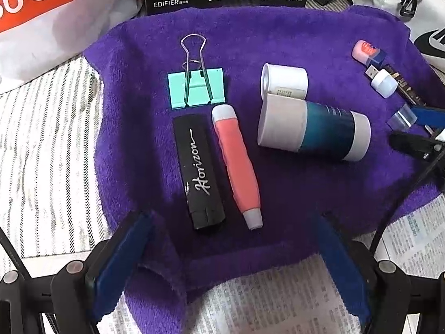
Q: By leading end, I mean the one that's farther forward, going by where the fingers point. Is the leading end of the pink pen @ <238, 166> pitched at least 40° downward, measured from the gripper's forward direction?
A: No.
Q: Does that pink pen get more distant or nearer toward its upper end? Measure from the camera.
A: More distant.
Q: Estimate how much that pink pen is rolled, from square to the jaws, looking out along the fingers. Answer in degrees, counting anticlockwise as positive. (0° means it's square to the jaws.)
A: 19
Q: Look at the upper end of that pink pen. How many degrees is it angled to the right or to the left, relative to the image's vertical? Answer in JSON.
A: {"direction": "left", "degrees": 16}
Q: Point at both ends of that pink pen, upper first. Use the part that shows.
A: <220, 104> and <256, 228>
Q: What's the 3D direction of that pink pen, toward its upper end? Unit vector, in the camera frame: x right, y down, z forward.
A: (-0.24, -0.90, 0.36)
